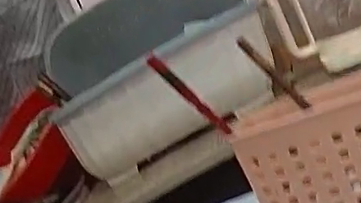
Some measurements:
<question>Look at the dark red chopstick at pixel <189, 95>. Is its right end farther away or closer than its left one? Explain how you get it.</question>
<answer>Ends: right <231, 134>; left <148, 57>
Axis, left to right (right, down, forward): (0.73, 0.66, 0.18)
Result: farther away</answer>
